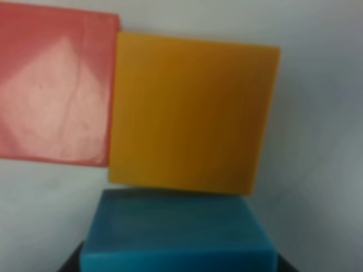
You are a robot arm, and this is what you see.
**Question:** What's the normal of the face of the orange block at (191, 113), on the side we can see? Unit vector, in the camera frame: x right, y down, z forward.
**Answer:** (0.10, 0.08, -0.99)

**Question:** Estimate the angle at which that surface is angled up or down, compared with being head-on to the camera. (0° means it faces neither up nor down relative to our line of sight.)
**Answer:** down by 1 degree

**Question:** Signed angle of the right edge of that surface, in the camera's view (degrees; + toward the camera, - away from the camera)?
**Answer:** -7

